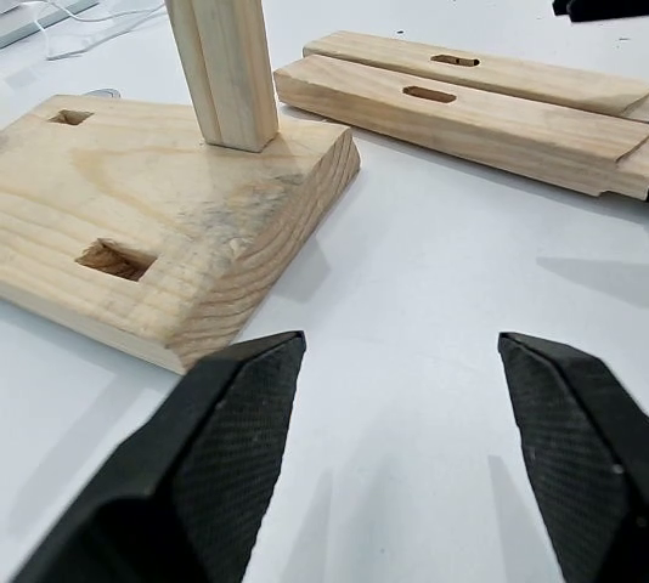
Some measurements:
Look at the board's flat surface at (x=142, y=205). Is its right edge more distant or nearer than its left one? Nearer.
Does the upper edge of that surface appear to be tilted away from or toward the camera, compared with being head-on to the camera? Away.
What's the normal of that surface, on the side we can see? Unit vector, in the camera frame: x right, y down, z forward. x=-0.27, y=-0.61, z=-0.75
